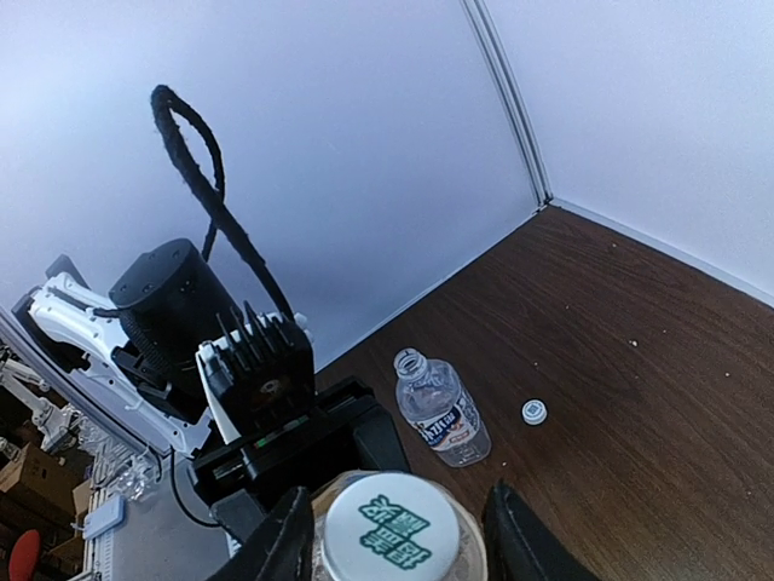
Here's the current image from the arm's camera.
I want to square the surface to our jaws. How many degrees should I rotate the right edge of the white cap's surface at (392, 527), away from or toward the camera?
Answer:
turn it toward the camera by 2 deg
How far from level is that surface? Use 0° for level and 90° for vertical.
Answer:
26 deg
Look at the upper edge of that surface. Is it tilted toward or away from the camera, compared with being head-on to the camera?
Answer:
away from the camera
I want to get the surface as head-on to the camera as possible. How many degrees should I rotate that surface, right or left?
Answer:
0 deg
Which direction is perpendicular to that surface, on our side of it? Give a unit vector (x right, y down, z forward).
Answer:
x=0.00, y=-0.74, z=-0.67
